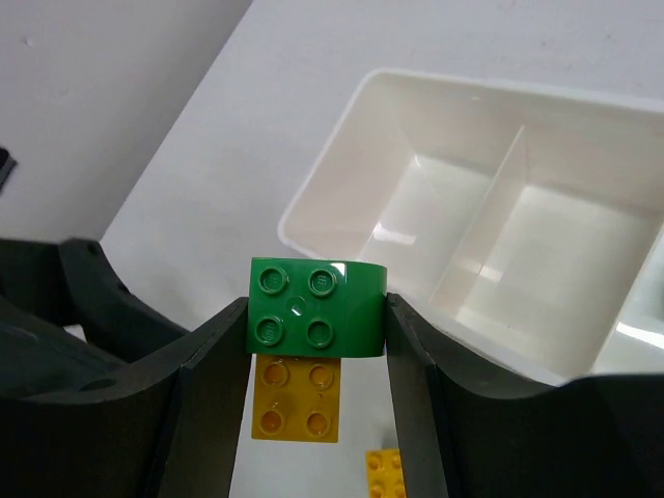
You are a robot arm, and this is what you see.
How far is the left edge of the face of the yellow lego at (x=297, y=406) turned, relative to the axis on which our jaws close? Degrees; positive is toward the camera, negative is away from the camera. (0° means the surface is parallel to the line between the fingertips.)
6

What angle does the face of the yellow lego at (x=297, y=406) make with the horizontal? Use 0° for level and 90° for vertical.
40°

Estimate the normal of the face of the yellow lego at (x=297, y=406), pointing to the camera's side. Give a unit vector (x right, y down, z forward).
(0.09, -0.02, -1.00)

